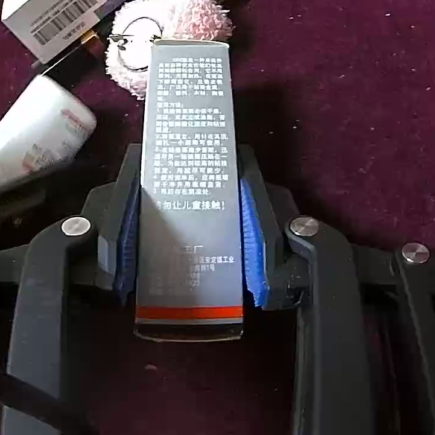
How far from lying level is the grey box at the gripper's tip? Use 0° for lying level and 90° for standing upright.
1°
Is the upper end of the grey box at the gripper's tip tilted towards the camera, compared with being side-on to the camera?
no
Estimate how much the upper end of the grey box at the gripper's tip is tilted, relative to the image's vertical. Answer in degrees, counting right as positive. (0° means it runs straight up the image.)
1
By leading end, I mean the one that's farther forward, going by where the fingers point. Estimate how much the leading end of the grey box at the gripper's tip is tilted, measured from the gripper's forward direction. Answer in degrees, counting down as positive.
-38
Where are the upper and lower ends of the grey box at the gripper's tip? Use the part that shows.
<191, 40> and <186, 340>
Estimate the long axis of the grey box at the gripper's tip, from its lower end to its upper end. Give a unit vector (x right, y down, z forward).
(-0.02, -0.97, 0.23)
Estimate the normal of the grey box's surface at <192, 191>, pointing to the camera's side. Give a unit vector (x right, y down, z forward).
(0.07, -0.23, -0.97)
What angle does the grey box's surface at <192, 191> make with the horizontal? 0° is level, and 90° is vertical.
24°
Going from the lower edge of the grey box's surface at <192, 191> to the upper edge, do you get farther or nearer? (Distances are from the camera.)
farther
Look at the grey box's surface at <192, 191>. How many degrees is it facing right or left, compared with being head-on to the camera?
1° right
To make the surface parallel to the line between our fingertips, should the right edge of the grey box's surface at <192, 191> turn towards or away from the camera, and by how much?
0°
